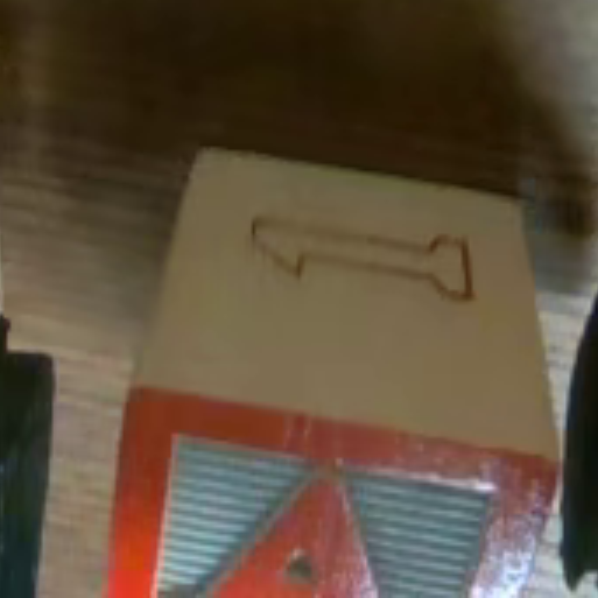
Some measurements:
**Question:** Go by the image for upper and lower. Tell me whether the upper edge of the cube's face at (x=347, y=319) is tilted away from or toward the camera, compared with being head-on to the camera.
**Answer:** away from the camera

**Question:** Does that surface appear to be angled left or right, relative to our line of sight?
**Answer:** right

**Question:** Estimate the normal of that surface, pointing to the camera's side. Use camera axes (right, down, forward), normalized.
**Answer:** (0.12, -0.74, -0.66)

